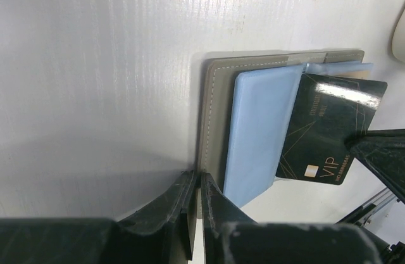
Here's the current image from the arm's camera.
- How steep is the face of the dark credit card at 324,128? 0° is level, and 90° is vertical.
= 42°.
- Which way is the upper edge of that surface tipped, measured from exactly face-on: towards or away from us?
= Towards.
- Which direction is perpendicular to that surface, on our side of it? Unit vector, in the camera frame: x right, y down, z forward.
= x=-0.15, y=0.45, z=-0.88
